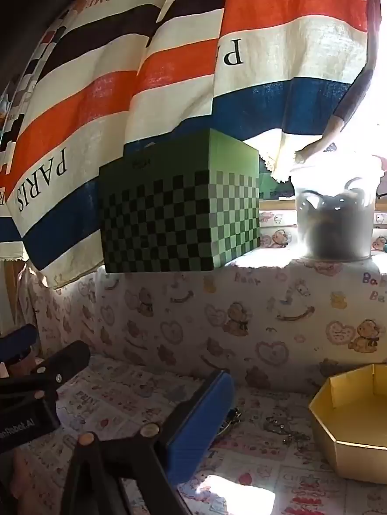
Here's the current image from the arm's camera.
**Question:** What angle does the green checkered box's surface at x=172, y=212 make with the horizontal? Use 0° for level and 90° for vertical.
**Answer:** 86°

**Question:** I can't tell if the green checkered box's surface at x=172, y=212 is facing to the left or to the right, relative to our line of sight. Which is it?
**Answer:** left

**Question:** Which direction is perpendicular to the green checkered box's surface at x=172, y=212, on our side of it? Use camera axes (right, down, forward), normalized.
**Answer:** [-0.54, 0.22, -0.81]

